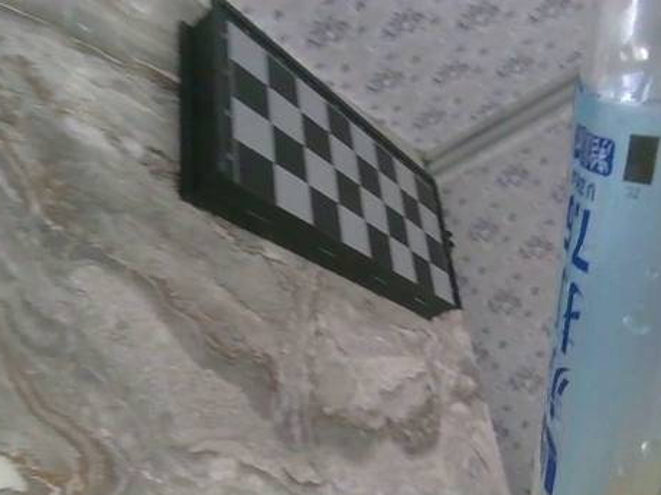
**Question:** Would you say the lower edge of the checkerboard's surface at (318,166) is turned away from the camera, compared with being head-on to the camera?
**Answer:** no

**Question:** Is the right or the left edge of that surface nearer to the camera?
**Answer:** the left edge

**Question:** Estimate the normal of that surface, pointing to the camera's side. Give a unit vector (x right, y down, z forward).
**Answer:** x=0.76, y=-0.40, z=-0.51

